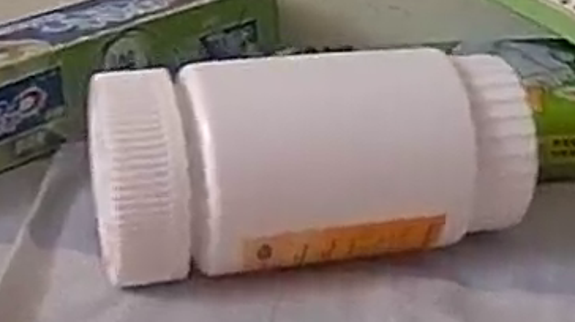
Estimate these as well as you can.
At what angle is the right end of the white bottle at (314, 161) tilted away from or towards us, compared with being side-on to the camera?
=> away from us by 15°
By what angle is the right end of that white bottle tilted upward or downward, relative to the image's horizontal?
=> upward by 5°
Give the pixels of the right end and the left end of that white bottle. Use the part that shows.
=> (536, 143) and (92, 182)
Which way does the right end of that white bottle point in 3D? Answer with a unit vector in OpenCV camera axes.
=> [0.97, -0.08, 0.23]
